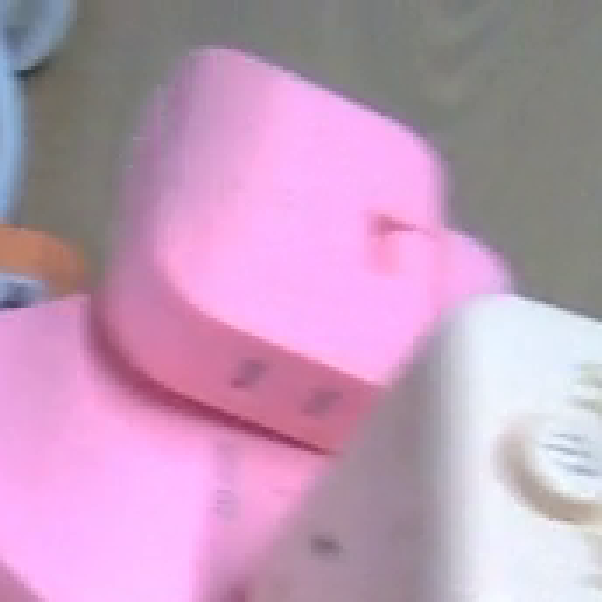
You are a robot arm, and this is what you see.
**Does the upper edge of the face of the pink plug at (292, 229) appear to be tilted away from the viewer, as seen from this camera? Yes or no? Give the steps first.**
Normal (right, down, forward): [0.51, -0.63, -0.58]
Result: yes

